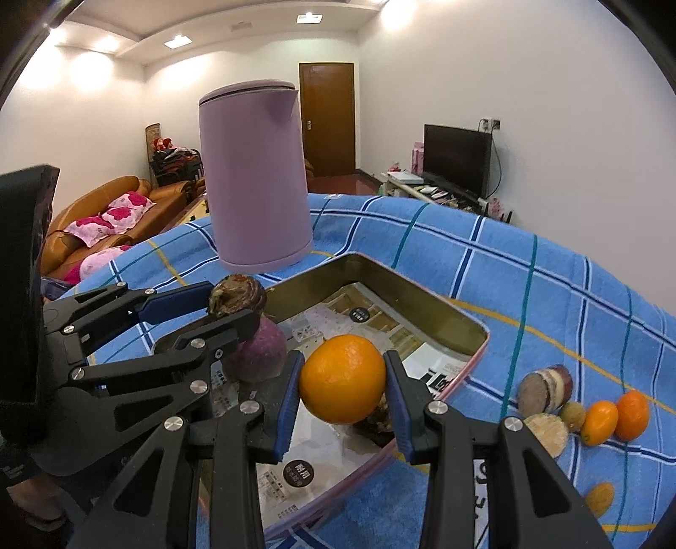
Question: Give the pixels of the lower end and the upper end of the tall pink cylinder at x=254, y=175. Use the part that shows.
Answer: x=270, y=270 and x=246, y=81

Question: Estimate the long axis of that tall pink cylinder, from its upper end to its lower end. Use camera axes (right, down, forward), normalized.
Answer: [0.04, 0.84, 0.54]

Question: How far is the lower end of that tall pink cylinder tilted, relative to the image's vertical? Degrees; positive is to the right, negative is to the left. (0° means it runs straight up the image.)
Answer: 7

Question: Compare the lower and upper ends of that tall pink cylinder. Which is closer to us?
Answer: upper

